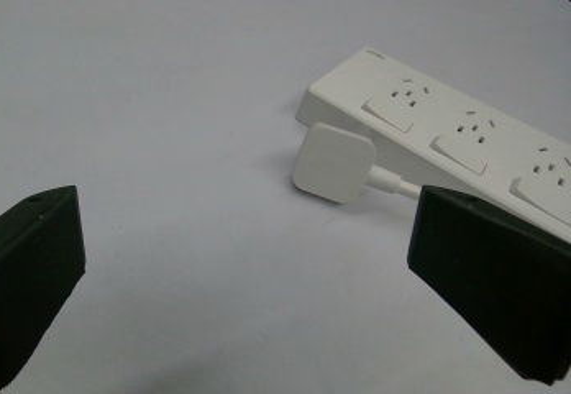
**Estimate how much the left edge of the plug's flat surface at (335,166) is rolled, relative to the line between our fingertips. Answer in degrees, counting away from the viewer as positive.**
14

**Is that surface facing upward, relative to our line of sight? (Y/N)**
N

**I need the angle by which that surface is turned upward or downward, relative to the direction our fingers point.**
5° downward

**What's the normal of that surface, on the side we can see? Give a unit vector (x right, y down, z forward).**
[-0.09, 0.38, -0.92]

